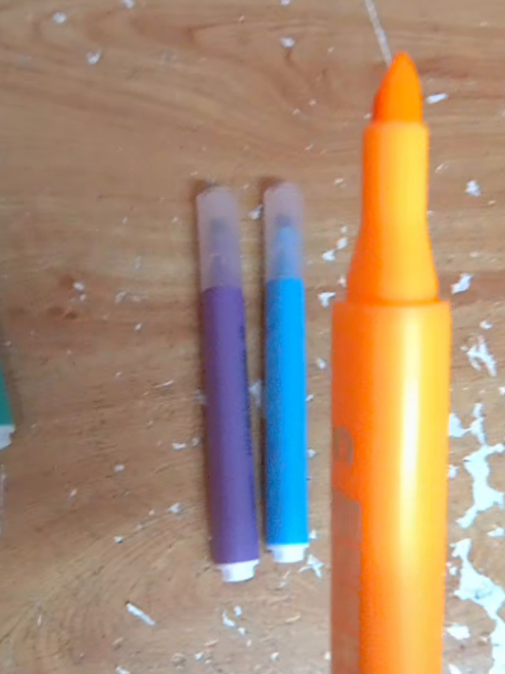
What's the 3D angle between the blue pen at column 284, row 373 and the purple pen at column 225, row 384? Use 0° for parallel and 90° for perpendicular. 4 degrees
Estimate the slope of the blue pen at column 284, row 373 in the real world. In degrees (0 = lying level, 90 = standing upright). 0 degrees
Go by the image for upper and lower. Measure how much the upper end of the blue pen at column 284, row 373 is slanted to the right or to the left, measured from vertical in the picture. 0 degrees
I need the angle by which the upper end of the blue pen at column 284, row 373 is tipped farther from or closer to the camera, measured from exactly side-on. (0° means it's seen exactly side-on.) 12 degrees farther from the camera
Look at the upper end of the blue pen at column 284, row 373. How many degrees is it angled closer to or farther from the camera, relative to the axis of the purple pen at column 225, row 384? 0 degrees
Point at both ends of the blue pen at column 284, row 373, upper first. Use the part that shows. column 284, row 183 and column 285, row 562
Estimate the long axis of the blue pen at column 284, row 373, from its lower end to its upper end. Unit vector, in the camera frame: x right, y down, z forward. x=0.01, y=-0.97, z=0.25
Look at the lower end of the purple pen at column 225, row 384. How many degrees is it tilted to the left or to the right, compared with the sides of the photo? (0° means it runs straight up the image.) 3 degrees to the right
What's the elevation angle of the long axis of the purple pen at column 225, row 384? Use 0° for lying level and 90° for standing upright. 1 degree
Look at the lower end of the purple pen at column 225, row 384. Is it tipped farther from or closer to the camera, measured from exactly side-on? closer to the camera
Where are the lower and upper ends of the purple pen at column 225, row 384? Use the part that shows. column 235, row 582 and column 215, row 186
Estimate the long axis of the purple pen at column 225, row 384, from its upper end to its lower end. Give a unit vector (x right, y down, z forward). x=0.06, y=0.97, z=-0.25
